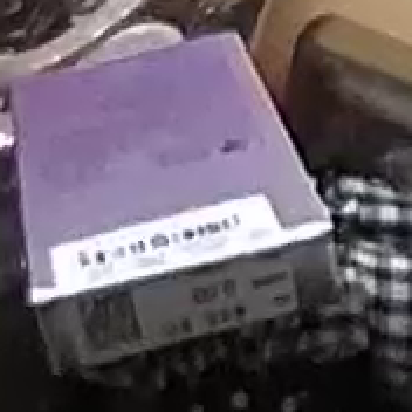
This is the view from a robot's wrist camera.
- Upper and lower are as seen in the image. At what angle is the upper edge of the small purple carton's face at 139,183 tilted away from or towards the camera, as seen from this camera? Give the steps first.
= Normal (right, down, forward): x=-0.17, y=-0.87, z=-0.47
Result: away by 63 degrees
